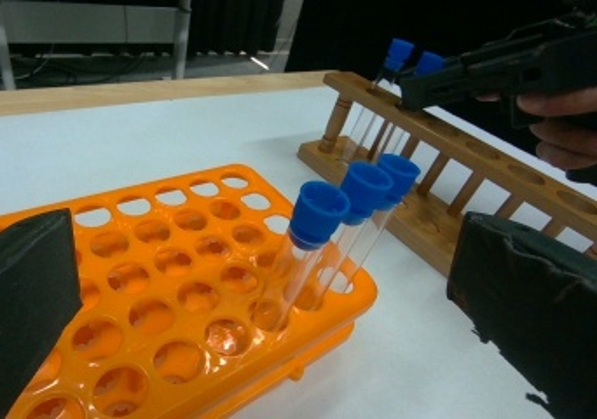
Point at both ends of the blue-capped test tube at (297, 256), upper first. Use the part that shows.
(331, 184) and (261, 328)

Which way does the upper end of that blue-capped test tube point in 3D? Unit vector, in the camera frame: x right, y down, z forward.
x=0.31, y=-0.73, z=-0.61

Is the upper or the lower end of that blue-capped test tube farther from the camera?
the lower end

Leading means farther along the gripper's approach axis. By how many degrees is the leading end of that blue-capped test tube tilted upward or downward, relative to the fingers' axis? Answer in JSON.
{"direction": "down", "degrees": 65}

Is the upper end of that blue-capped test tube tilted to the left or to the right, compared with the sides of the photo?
right

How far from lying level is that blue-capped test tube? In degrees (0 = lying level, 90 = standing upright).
87 degrees

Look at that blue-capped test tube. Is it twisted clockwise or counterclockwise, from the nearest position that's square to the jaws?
CW

